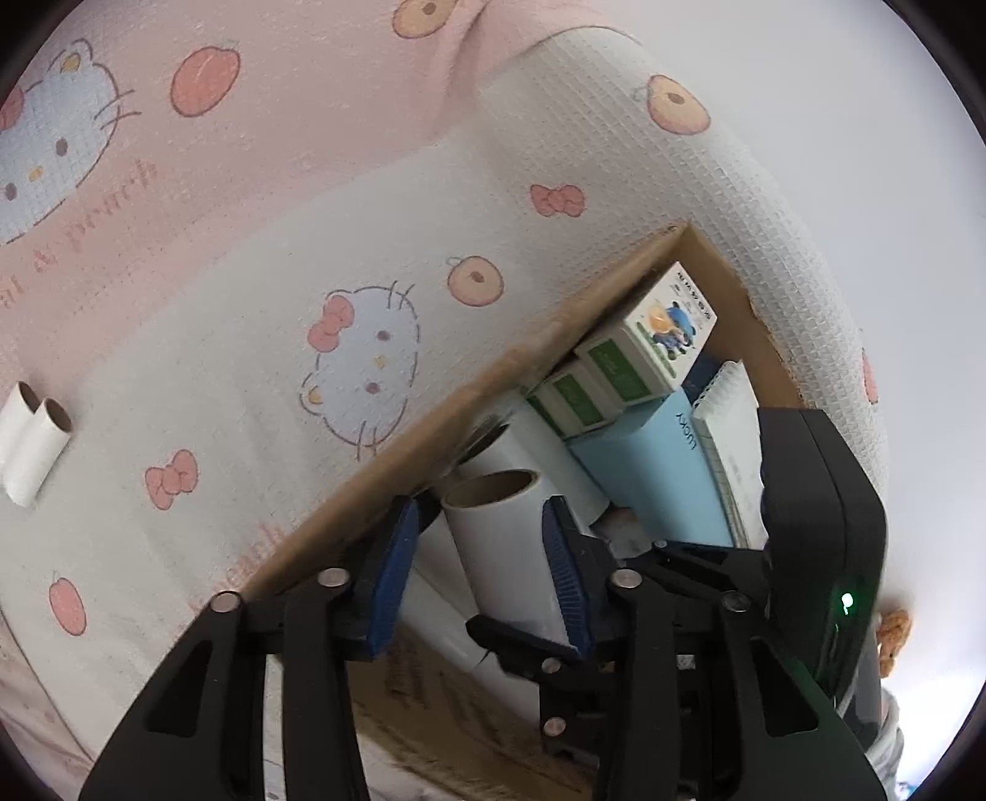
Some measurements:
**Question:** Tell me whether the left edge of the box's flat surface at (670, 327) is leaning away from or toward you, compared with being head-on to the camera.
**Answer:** toward

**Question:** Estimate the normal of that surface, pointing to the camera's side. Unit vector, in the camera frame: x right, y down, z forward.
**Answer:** [0.36, -0.22, -0.91]

